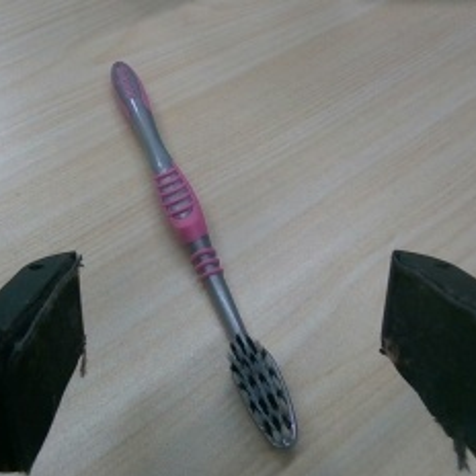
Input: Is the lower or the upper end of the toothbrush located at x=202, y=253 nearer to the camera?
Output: Lower
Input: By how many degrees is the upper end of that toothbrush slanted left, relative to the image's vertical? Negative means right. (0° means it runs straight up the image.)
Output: 24
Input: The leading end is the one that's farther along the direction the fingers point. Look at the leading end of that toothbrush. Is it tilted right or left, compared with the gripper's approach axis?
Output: Left
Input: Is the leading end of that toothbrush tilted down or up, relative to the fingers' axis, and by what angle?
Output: 40° up
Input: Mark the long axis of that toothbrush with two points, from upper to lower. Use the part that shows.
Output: x=118, y=62 and x=287, y=448
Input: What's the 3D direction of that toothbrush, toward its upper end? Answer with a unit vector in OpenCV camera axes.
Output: (-0.39, -0.78, 0.49)
